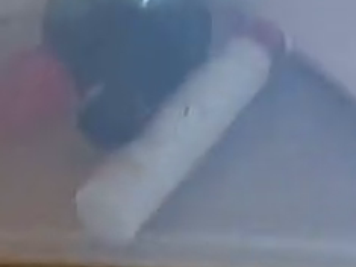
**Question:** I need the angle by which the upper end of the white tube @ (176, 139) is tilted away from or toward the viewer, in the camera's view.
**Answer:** toward the viewer by 35°

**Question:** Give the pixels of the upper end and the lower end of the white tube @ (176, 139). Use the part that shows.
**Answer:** (265, 45) and (89, 234)

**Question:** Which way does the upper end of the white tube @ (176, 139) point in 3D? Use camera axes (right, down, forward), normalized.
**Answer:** x=0.56, y=-0.61, z=-0.56

